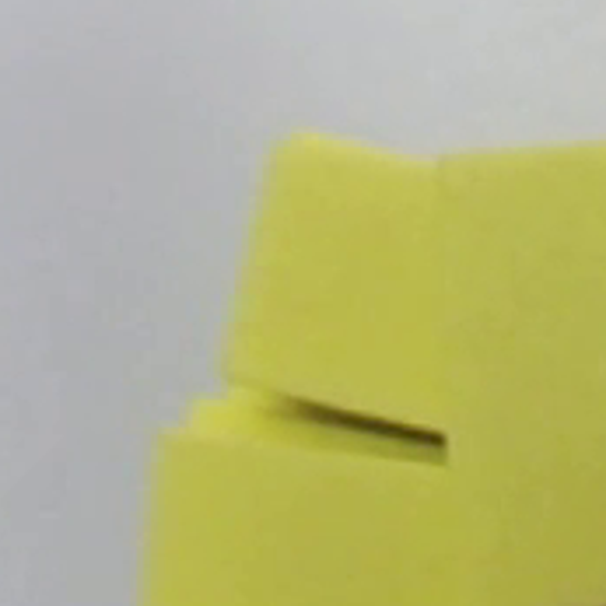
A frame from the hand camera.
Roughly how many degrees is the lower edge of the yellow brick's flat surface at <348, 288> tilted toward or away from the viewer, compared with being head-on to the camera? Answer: toward by 14 deg
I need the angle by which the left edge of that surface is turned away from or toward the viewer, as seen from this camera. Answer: away by 22 deg
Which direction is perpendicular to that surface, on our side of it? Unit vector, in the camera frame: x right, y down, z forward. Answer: x=-0.40, y=-0.22, z=-0.89
